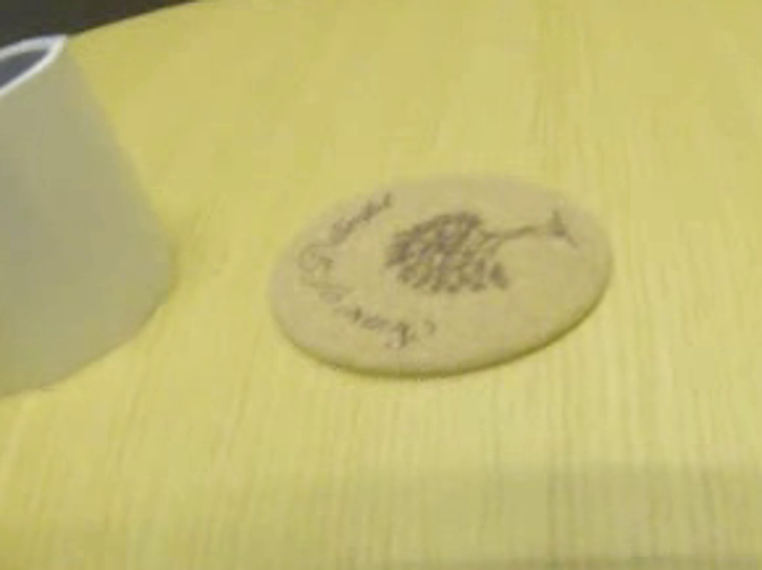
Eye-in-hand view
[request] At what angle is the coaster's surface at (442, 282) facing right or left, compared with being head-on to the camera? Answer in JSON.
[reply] {"direction": "left", "degrees": 8}
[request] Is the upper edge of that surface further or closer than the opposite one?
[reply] further
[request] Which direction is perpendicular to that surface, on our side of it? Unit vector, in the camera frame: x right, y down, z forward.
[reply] x=-0.15, y=-0.76, z=-0.63
